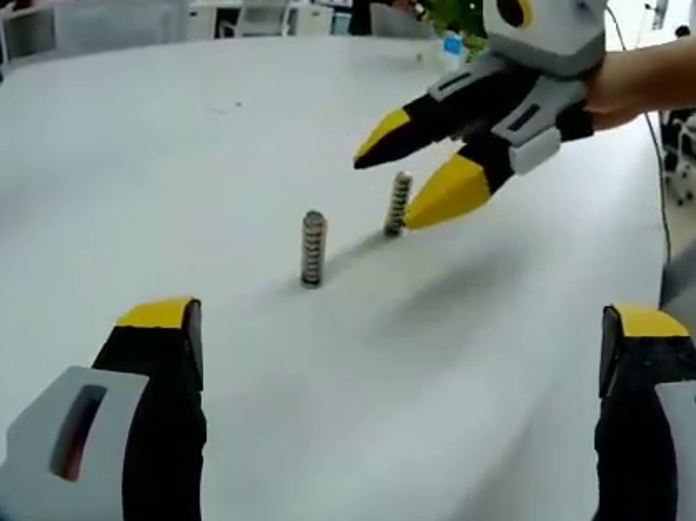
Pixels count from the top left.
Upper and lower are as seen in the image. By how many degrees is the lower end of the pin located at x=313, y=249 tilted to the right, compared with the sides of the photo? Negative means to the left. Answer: -4
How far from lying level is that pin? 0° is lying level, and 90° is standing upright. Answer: 88 degrees
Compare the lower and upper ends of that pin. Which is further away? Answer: lower
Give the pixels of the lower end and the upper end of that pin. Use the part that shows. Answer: x=311, y=287 and x=316, y=211
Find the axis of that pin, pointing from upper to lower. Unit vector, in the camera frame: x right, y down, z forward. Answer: [-0.11, 0.74, 0.67]
